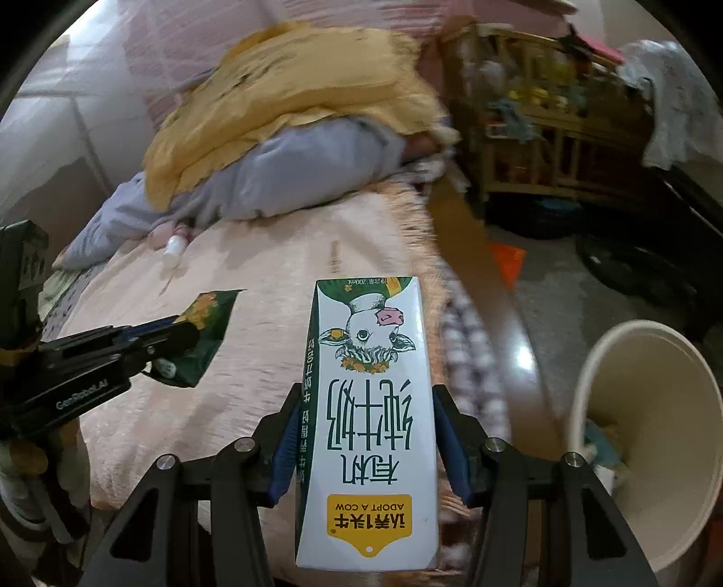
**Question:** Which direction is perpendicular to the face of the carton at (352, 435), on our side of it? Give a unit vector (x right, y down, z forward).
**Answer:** (-0.10, -0.65, -0.76)

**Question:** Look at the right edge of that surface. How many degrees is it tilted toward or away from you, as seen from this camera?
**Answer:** 8° toward me

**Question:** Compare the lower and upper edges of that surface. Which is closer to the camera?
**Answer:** the lower edge

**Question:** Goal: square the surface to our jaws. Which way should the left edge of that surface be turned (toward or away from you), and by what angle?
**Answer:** turn it 6° toward me

